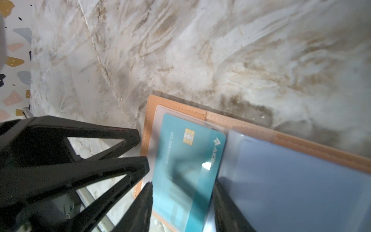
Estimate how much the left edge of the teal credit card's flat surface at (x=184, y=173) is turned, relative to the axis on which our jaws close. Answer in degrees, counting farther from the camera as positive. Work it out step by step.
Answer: Normal (right, down, forward): x=-0.49, y=0.06, z=-0.87
Line between the fingertips: x=1.00, y=0.00, z=0.02
Result: 31
